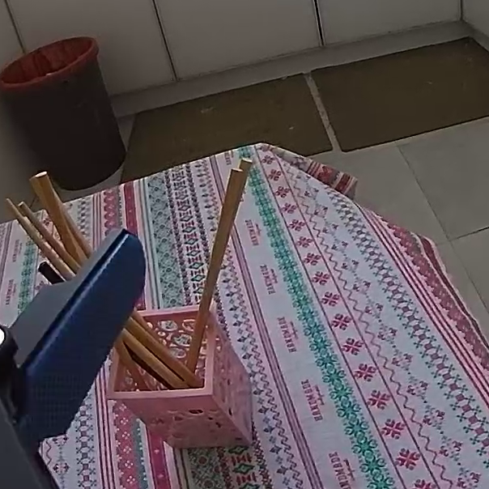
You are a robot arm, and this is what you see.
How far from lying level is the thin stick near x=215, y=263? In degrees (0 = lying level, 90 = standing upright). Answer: 53°
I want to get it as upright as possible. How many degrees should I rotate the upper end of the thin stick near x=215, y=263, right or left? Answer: turn it 36° left
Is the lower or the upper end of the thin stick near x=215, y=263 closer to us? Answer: the upper end
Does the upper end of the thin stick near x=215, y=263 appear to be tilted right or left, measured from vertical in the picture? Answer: right
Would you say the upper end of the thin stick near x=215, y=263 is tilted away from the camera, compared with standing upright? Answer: yep
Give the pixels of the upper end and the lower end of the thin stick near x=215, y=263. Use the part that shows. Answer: x=243, y=157 and x=190, y=368
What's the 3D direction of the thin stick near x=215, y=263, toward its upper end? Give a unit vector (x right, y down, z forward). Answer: (0.25, -0.90, -0.36)
